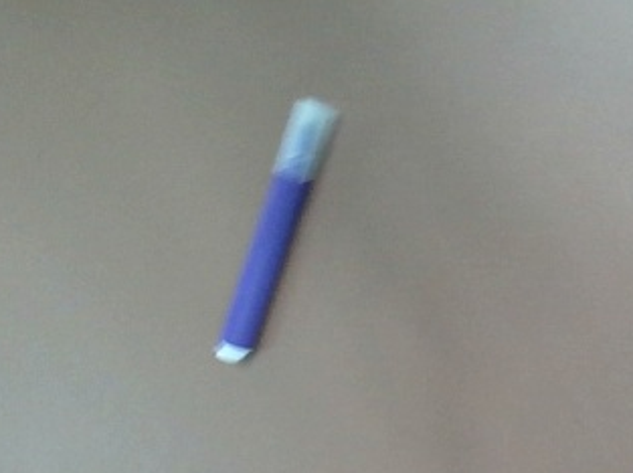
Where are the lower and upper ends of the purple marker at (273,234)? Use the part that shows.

(230,363) and (318,100)

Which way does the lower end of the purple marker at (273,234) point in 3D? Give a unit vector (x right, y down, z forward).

(-0.35, 0.93, 0.15)

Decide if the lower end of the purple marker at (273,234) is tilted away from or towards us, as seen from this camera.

away

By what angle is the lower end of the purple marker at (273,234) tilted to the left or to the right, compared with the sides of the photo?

18 deg left

